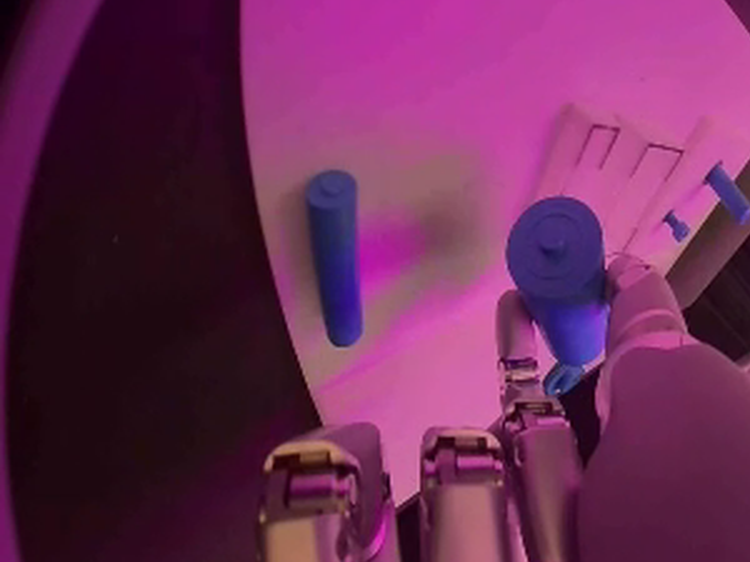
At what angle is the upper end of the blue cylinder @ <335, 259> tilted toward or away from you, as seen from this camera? 42 degrees toward me
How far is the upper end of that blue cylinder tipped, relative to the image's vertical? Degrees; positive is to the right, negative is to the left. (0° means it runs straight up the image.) -6
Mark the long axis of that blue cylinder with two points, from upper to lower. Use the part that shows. <329, 171> and <346, 345>
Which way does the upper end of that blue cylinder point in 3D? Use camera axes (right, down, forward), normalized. (-0.04, -0.73, -0.68)
